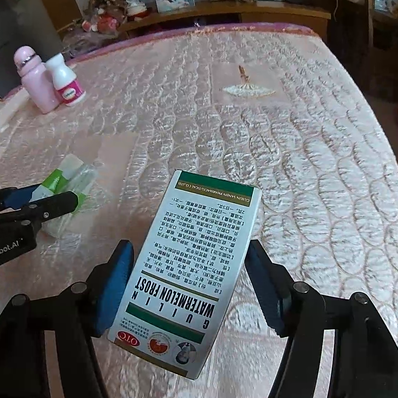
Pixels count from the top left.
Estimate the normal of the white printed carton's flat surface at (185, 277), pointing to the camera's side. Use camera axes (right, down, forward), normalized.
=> (-0.11, -0.38, -0.92)
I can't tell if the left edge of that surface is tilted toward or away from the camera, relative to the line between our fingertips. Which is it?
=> Away from the camera.
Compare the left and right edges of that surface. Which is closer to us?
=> The right edge.
